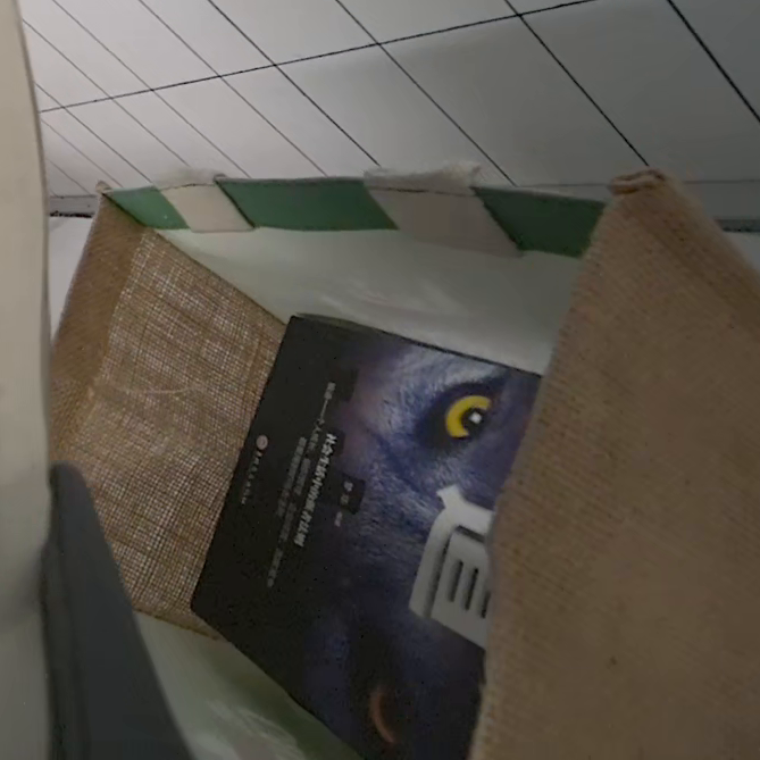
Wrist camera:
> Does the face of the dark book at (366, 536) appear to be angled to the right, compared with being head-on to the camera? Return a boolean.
False
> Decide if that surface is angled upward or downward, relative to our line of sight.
Up
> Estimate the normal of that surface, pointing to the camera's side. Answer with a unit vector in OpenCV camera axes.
[-0.60, -0.35, -0.72]
